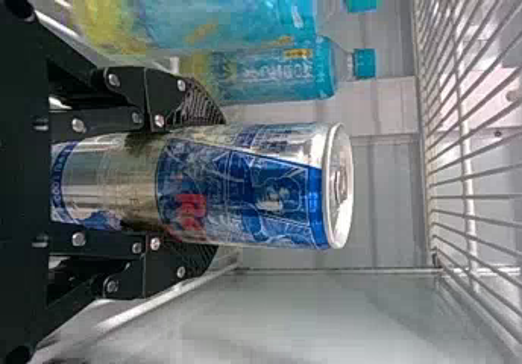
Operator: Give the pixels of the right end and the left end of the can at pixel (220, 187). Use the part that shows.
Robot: (353, 188) and (50, 184)
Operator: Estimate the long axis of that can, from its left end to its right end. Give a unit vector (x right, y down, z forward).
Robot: x=0.94, y=0.01, z=-0.35
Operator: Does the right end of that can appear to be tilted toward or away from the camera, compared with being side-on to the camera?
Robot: Toward.
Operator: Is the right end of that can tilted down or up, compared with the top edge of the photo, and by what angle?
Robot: Down by 1°.
